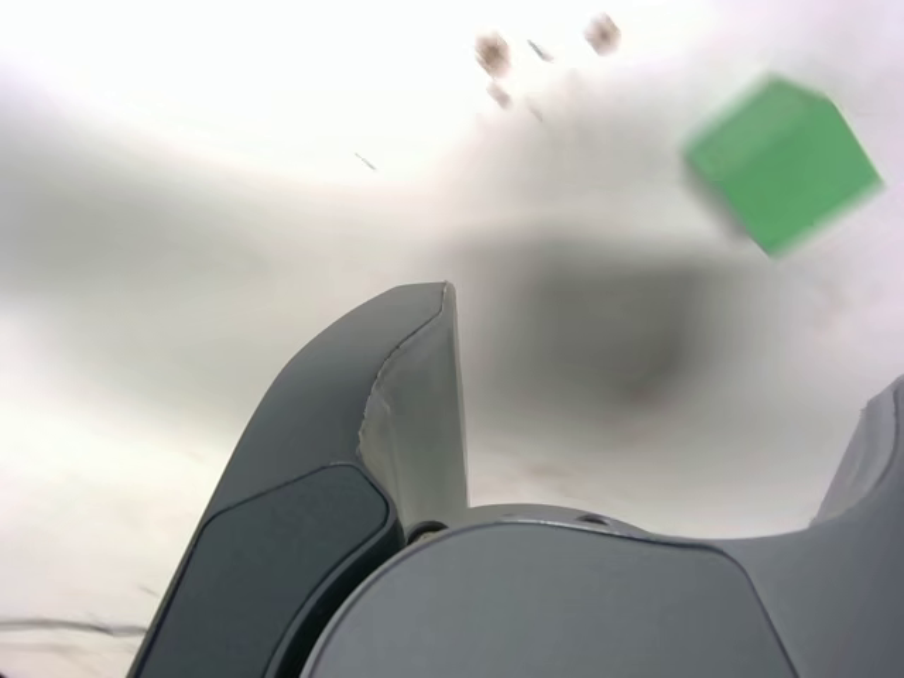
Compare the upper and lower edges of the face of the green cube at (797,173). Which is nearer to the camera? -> the upper edge
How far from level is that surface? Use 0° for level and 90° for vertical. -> 3 degrees
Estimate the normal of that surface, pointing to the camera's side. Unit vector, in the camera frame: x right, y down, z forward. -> [-0.09, 0.54, -0.84]
